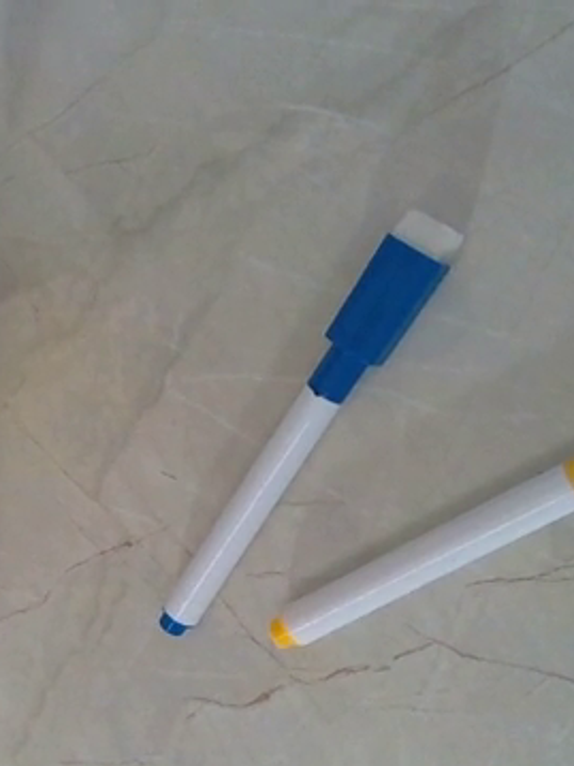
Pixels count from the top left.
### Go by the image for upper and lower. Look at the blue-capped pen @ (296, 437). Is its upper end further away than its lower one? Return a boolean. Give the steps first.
Ends: upper (438, 221); lower (167, 631)
Axis, lower to upper (right, down, forward): x=0.50, y=-0.82, z=-0.27
Result: False

